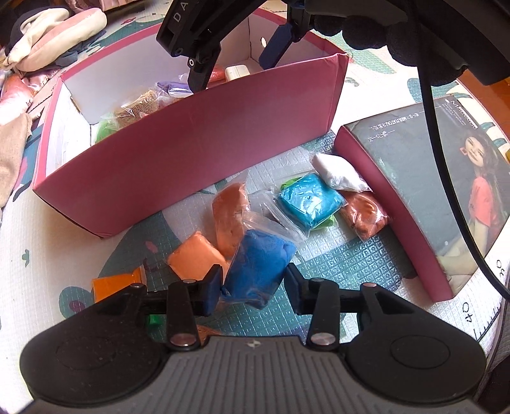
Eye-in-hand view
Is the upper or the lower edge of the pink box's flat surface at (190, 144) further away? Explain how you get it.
Normal (right, down, forward): [0.48, 0.79, -0.39]
Result: lower

